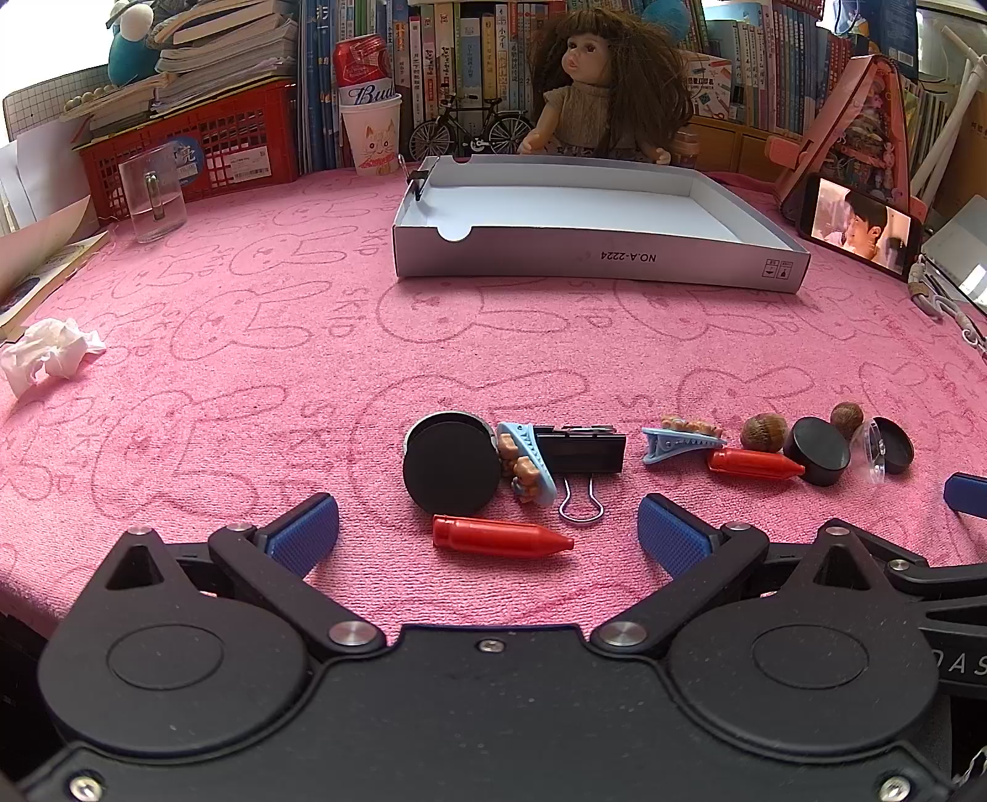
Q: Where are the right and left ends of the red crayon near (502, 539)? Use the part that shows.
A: (574, 545) and (430, 532)
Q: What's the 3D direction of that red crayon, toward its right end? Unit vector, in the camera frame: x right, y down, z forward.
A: [0.99, 0.07, -0.10]
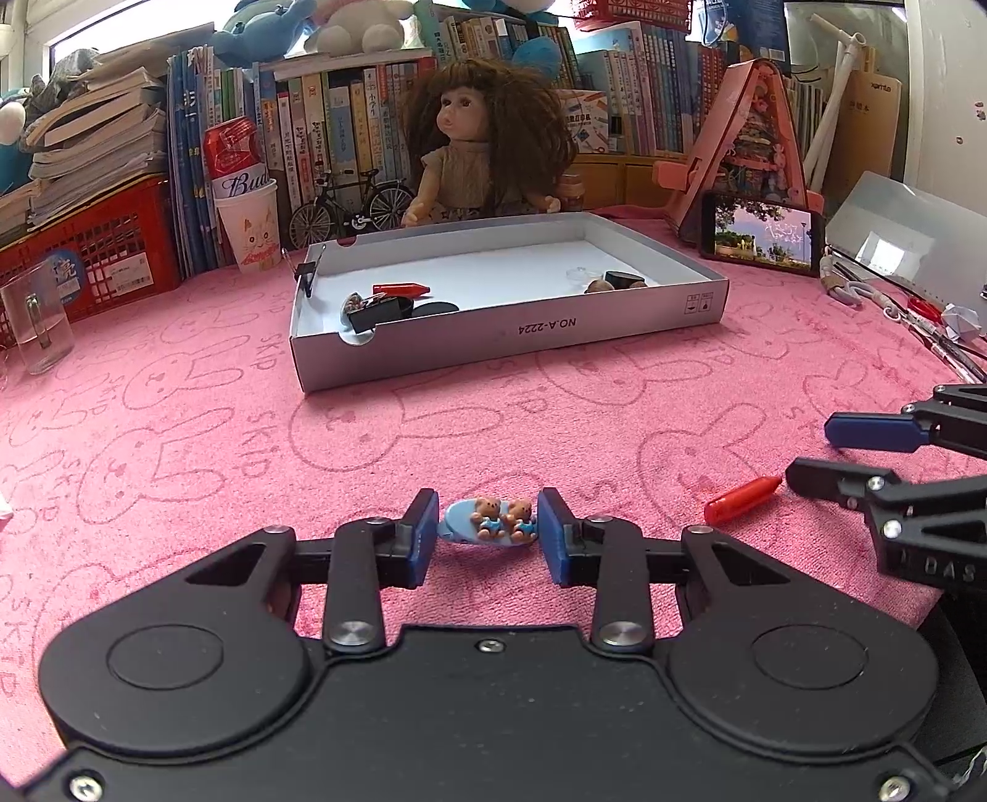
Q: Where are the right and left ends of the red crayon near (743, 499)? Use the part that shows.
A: (781, 478) and (704, 518)
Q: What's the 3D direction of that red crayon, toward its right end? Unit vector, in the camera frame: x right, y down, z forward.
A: [0.95, -0.25, 0.19]
